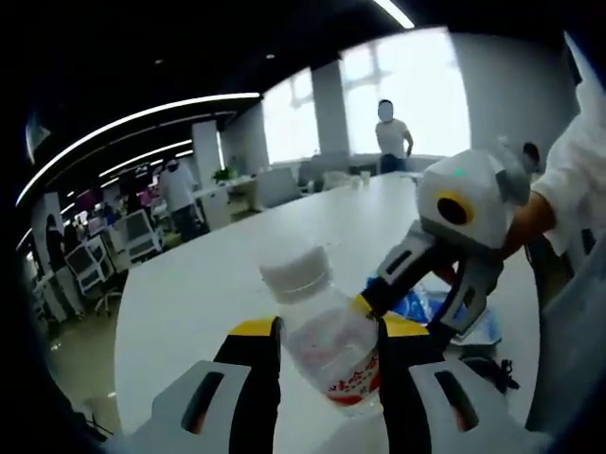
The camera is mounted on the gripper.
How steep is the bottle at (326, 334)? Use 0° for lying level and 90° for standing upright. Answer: 61 degrees
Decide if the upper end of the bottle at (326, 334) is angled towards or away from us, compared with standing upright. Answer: away from us
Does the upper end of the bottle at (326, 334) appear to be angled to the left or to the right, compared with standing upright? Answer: to the left
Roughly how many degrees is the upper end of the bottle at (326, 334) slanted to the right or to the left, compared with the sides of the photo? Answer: to the left by 25 degrees
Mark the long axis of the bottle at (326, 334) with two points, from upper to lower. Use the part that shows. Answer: (289, 248) and (367, 415)
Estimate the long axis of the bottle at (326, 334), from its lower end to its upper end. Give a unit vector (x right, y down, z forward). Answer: [-0.36, -0.93, 0.09]
